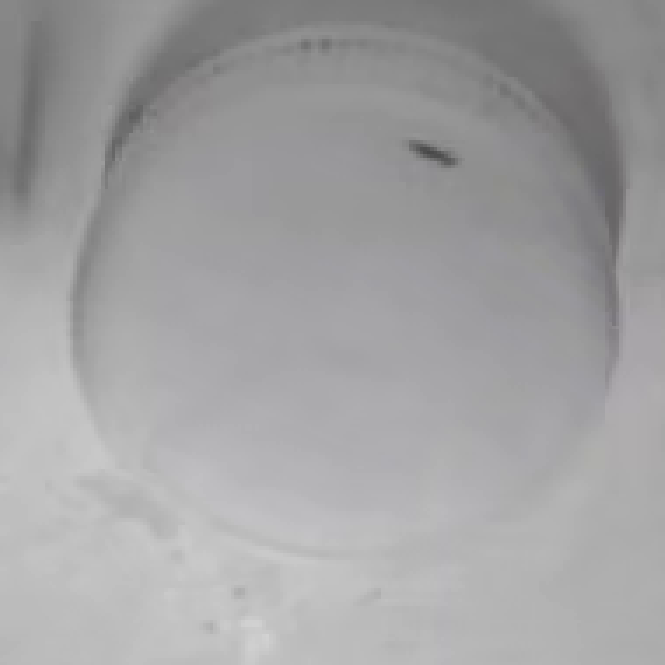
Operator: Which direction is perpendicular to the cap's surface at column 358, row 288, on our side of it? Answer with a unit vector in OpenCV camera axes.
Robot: x=-0.08, y=0.55, z=-0.83
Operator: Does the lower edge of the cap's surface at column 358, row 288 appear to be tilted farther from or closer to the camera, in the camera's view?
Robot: farther
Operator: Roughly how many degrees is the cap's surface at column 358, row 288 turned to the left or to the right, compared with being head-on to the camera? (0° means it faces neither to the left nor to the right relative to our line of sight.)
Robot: 4° left
